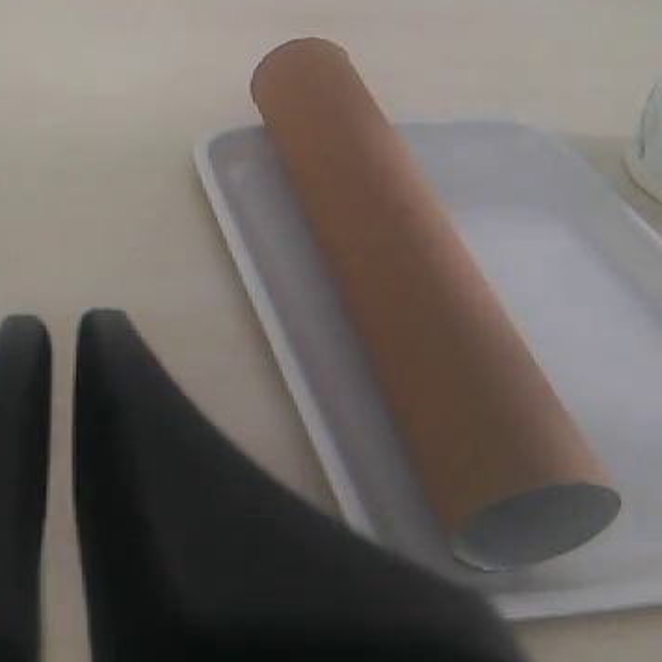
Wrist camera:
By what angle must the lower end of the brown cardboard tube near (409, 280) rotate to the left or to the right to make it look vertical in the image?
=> turn it 28° left
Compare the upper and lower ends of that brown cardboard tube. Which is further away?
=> upper
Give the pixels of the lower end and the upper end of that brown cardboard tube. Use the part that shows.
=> (554, 555) and (286, 44)
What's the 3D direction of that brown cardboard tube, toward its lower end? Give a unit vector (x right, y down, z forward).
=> (0.28, 0.75, -0.60)
